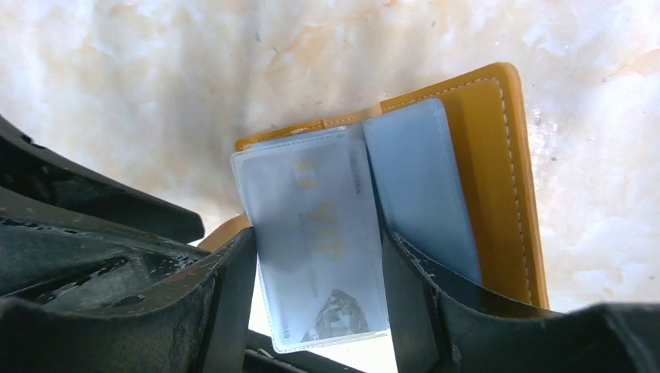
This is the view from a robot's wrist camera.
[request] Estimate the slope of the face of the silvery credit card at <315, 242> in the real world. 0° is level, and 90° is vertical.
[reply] 16 degrees
